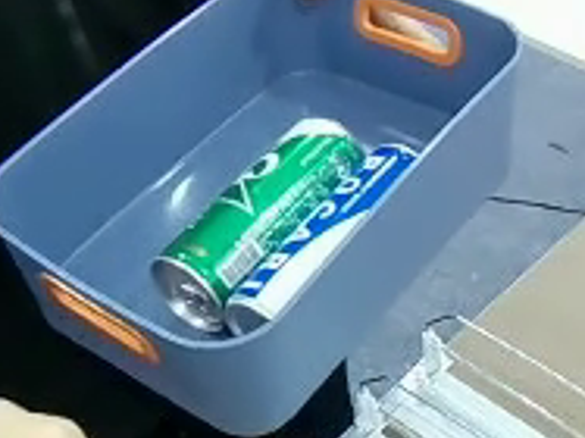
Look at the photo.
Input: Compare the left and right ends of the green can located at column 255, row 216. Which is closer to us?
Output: left
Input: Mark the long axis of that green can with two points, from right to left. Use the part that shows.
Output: column 346, row 131 and column 166, row 304
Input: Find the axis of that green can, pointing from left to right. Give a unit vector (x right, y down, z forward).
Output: (0.62, -0.61, 0.49)
